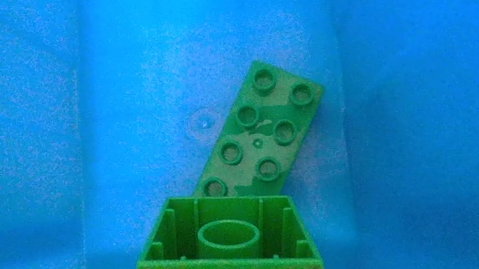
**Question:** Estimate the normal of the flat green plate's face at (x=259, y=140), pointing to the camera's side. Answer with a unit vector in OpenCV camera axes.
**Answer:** (-0.09, -0.17, -0.98)

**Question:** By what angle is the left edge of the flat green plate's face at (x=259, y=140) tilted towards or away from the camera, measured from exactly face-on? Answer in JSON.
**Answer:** {"direction": "away", "degrees": 2}

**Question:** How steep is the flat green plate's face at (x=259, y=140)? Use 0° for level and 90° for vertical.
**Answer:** 1 deg.

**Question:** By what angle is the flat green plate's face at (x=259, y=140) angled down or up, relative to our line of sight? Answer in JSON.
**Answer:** {"direction": "up", "degrees": 9}

